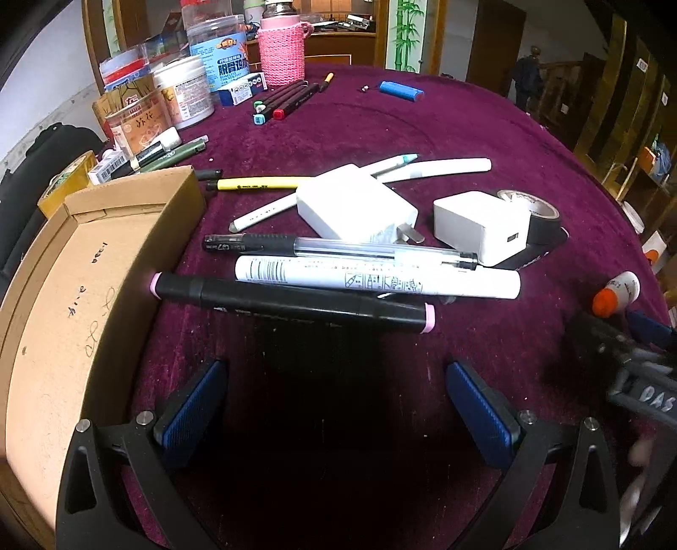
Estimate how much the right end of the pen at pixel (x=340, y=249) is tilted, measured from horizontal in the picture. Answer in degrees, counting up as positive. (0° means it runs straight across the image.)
-5
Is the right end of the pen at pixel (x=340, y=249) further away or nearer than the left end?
Nearer.
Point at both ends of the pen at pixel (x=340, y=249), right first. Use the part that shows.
(x=477, y=264) and (x=202, y=242)
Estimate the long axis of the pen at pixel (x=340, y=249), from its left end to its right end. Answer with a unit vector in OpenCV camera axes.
[0.98, 0.09, -0.17]
